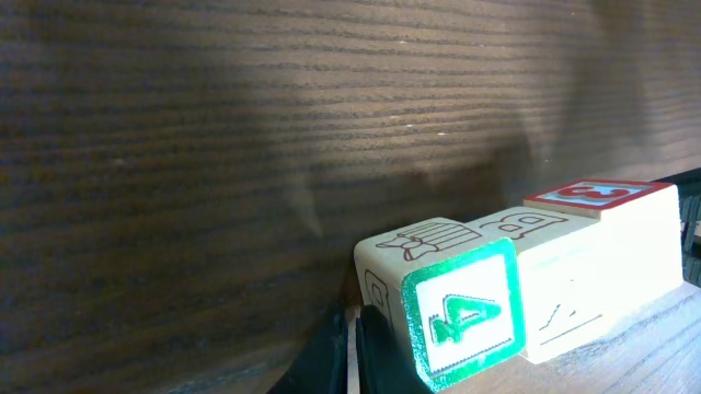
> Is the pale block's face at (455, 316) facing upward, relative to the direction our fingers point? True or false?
true
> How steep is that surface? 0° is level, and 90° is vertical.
12 degrees
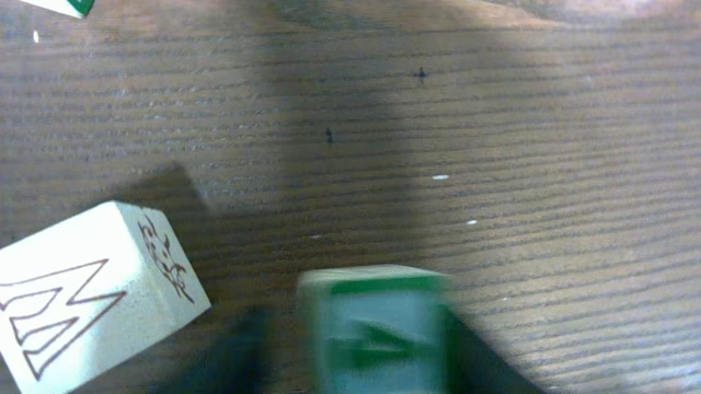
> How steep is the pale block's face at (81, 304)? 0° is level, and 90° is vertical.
4 degrees
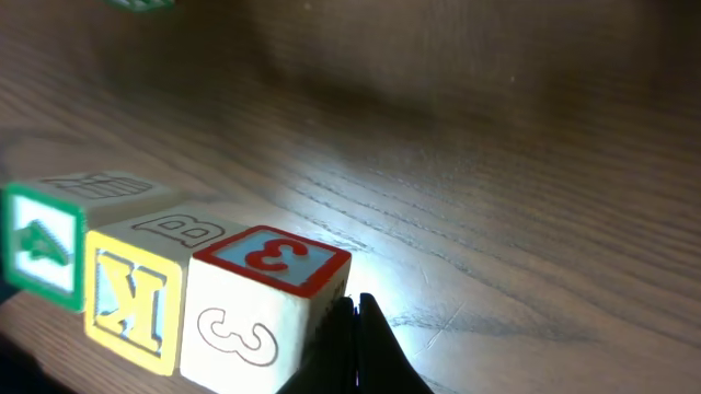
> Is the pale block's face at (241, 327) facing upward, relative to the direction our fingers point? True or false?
true
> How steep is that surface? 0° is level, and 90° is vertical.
4 degrees
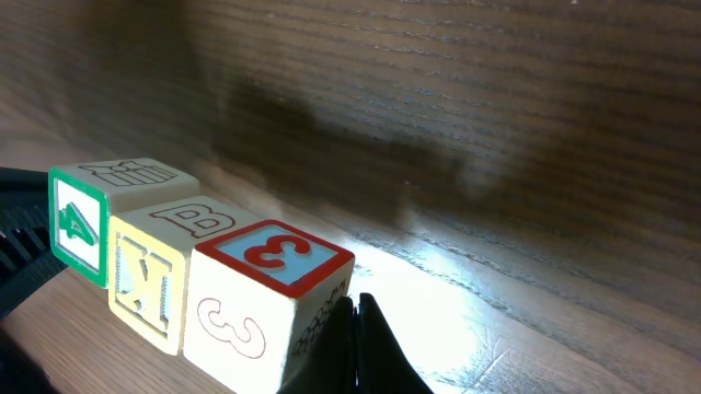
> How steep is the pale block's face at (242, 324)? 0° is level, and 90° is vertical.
5 degrees
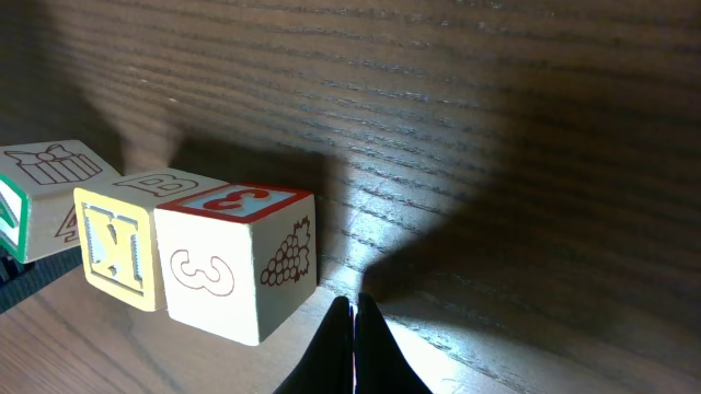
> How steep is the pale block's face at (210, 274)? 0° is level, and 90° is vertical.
3 degrees
